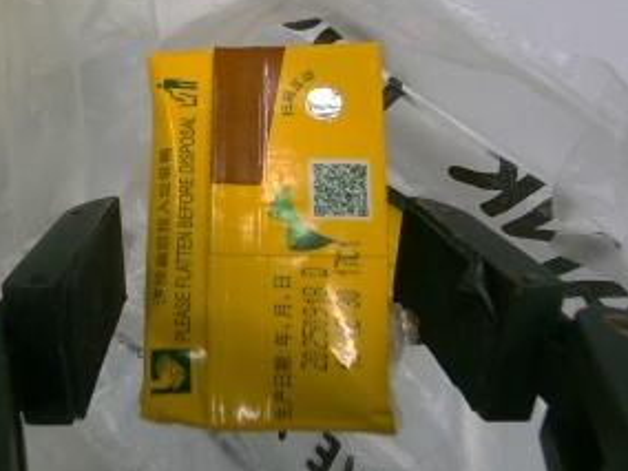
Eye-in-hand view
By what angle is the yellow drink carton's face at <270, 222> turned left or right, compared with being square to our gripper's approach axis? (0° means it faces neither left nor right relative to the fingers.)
left by 2°
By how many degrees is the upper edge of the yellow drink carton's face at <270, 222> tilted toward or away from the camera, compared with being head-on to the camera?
away by 9°
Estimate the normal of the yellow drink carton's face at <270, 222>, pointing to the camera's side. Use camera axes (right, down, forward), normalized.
x=0.14, y=-0.12, z=-0.98
